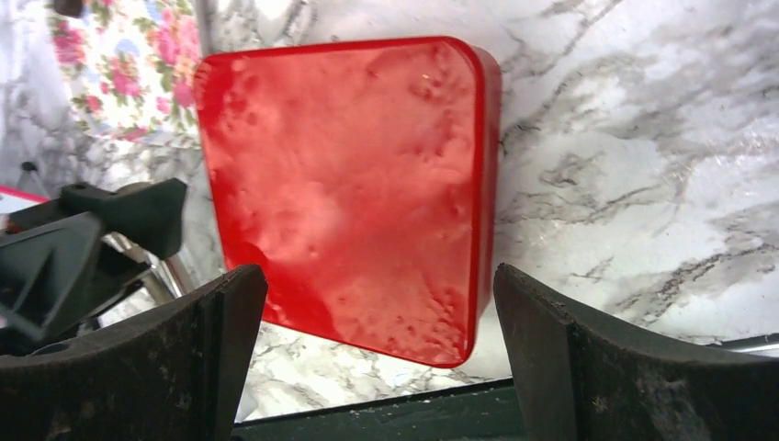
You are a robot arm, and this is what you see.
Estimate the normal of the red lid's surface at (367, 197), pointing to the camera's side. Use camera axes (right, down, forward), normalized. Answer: [-0.41, 0.31, -0.86]
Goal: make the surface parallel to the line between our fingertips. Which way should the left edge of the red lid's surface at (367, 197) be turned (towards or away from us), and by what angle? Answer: Turn it towards us by 24°.
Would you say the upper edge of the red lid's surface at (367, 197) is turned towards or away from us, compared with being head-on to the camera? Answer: Towards us.
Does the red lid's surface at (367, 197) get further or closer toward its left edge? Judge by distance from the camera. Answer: Further.
